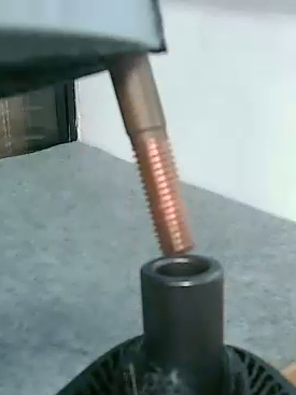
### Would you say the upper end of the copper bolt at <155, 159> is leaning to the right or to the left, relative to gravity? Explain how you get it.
Ends: upper <128, 56>; lower <179, 253>
Axis, lower to upper (right, down, forward): x=-0.24, y=-0.92, z=-0.32
Up: x=0.00, y=-0.93, z=-0.36
Result: left

